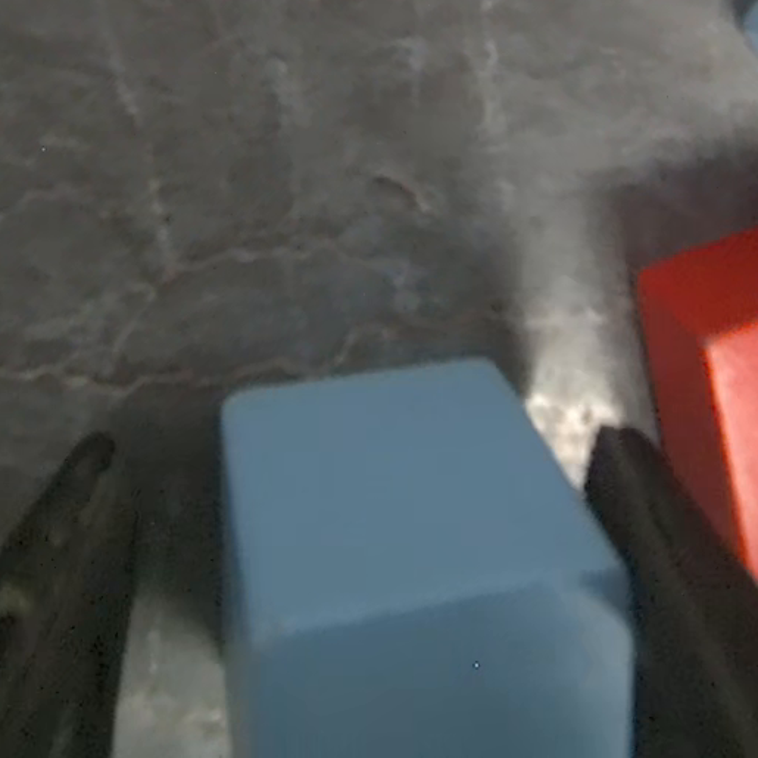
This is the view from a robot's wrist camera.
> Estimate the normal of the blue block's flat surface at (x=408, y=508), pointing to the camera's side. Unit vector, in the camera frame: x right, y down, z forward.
x=-0.01, y=-0.84, z=-0.54
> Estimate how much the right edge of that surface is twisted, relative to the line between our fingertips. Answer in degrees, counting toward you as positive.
1
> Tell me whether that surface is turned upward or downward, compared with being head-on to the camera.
up
